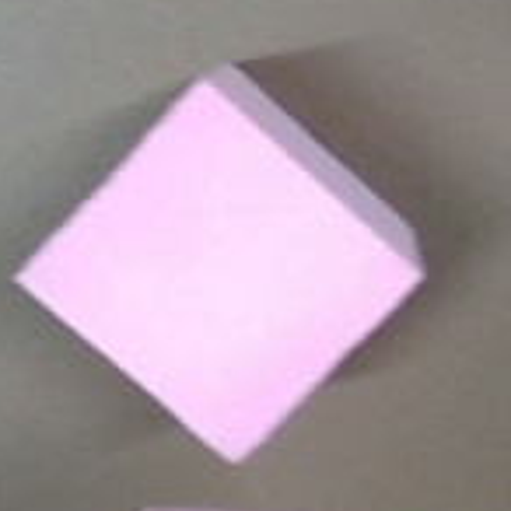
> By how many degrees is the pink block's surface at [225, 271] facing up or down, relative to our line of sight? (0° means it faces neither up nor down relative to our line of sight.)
12 degrees down.
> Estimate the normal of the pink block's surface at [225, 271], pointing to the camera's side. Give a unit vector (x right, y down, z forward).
[-0.08, 0.20, -0.98]
